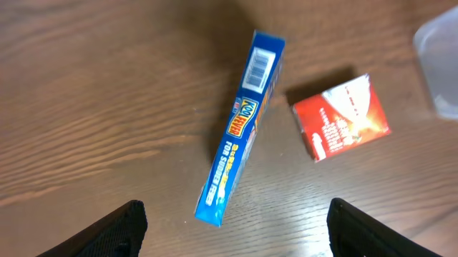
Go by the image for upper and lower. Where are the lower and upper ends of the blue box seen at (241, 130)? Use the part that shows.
(207, 222) and (275, 37)

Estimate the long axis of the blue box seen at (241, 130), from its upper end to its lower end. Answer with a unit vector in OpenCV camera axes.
(-0.34, 0.94, 0.08)

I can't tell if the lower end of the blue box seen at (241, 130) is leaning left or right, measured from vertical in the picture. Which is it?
Left

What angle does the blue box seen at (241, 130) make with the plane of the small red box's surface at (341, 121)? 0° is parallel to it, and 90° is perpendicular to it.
1°

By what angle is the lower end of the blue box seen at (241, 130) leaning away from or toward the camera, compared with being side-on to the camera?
Away by 5°

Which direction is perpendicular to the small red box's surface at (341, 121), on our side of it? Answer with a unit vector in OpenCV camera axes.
(-0.11, 0.03, -0.99)

